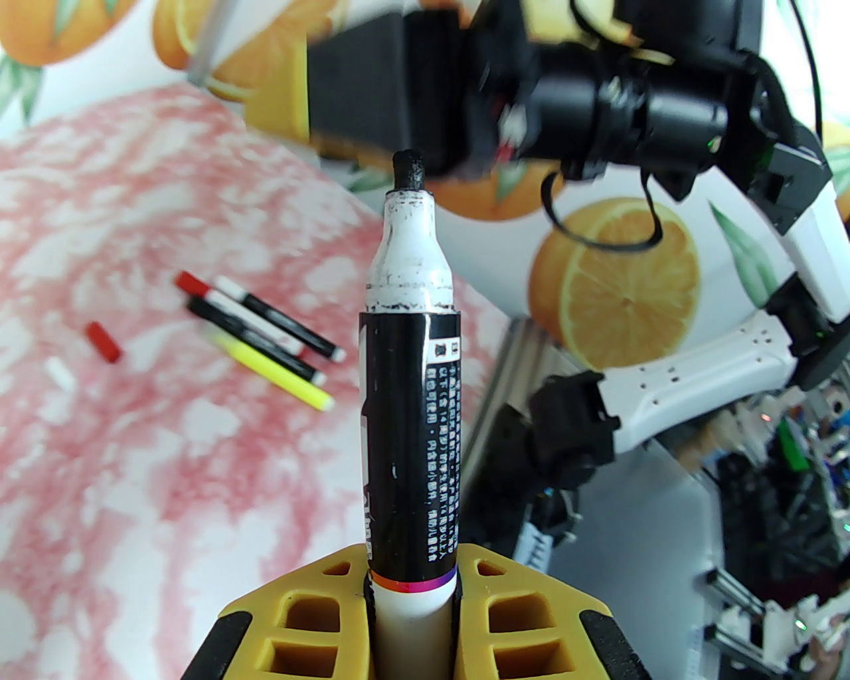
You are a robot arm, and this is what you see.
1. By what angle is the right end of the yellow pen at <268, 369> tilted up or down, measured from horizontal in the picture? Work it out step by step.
Ends: right <332, 408>; left <207, 329>
Result: 32° down.
